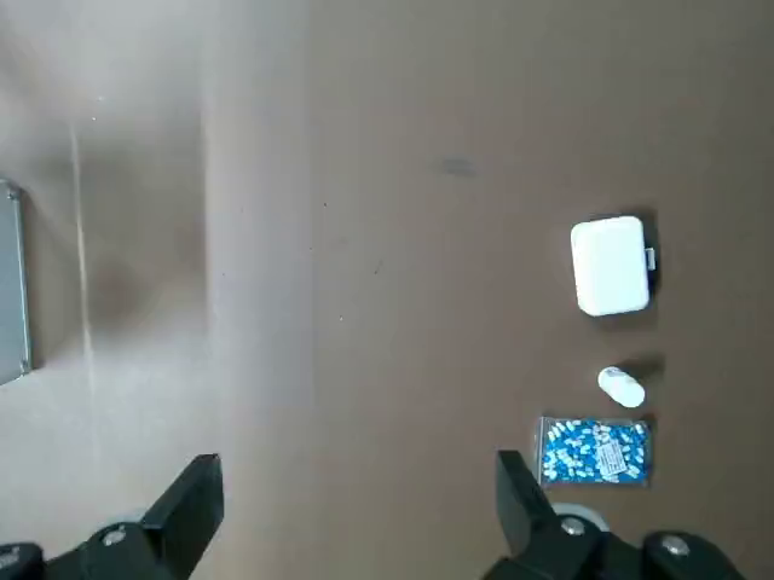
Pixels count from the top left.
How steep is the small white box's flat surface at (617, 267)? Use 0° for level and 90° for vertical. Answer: 2°.
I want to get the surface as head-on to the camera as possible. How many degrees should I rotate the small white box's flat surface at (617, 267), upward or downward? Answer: Turn it 5° up.
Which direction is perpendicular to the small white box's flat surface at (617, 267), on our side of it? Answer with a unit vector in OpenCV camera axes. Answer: (-0.08, 0.12, -0.99)
